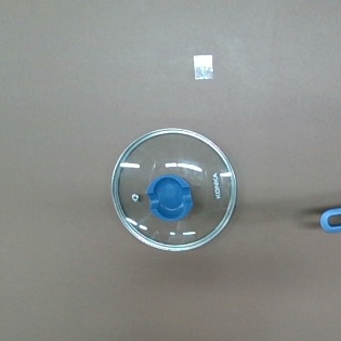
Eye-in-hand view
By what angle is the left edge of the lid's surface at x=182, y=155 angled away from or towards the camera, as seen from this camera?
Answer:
6° away
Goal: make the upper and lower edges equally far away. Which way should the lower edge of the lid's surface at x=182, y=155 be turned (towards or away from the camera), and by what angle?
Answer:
Turn it 5° towards the camera
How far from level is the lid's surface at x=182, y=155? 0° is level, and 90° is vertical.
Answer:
0°
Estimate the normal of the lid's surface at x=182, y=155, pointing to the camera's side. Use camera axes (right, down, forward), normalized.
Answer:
[-0.13, 0.13, -0.98]
